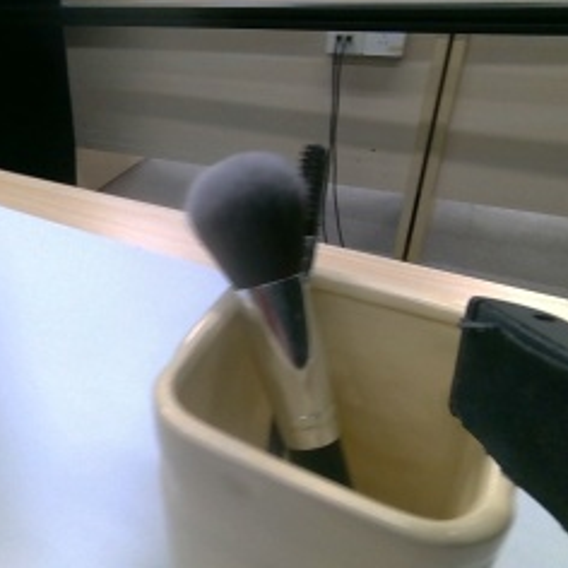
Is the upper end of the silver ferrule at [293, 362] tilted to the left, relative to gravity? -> yes
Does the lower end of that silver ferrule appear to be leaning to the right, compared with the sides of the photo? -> yes
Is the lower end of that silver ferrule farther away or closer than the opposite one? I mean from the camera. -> farther away
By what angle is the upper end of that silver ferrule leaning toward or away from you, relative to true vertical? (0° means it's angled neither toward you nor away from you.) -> 14° away
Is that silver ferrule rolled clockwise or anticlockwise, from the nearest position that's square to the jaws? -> anticlockwise
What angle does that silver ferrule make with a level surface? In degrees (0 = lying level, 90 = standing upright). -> 68°
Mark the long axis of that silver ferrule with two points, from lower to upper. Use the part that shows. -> [316, 448] and [272, 281]
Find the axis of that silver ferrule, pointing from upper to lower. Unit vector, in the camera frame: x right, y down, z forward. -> [0.23, 0.92, 0.32]
